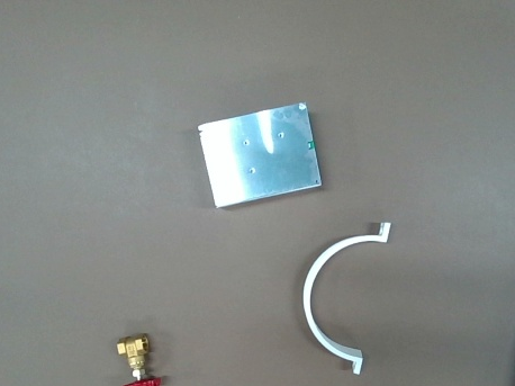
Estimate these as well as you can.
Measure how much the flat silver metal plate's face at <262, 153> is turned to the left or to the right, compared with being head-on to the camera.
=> 1 degree to the left
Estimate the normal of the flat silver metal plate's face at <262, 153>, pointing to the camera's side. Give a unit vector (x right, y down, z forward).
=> [-0.02, -0.04, -1.00]
